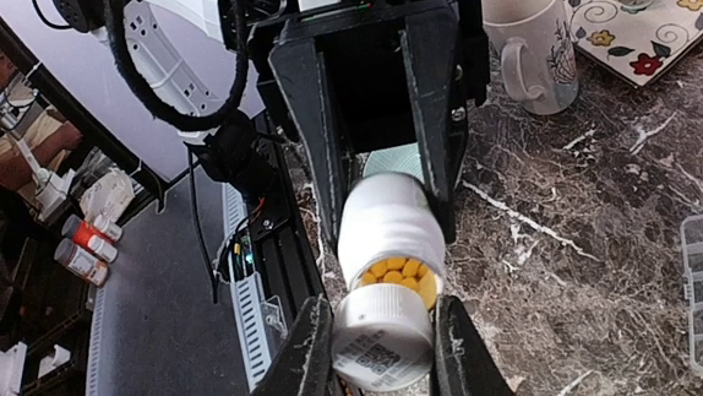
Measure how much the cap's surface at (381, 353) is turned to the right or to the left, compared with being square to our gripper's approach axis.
To the right by 1 degree
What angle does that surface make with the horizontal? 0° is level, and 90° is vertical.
60 degrees
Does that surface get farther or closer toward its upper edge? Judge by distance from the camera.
Closer
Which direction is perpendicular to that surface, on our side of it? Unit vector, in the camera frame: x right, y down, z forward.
x=-0.07, y=0.33, z=-0.94
